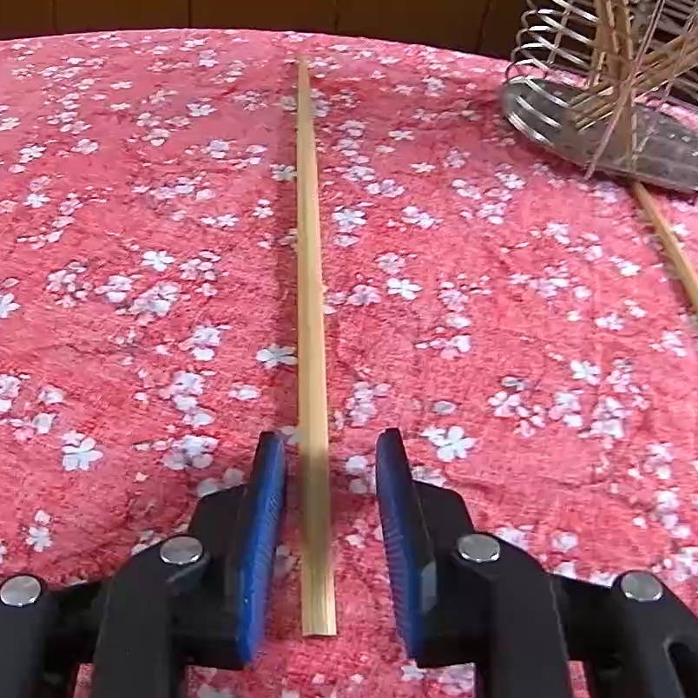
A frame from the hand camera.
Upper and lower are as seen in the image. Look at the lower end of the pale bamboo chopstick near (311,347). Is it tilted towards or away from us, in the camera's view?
Towards.
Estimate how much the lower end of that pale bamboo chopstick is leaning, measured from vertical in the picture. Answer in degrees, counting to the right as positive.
2
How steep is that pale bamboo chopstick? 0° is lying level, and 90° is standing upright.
1 degree.
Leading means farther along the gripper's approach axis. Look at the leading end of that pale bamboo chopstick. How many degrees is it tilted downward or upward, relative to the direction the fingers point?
Up by 36 degrees.
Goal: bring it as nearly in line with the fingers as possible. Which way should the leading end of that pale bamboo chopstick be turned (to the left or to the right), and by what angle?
Turn it right by 3 degrees.
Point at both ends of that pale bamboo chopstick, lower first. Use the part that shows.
(321,635) and (304,57)
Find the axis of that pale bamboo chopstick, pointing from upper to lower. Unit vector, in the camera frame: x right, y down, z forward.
[0.07, 0.82, -0.57]
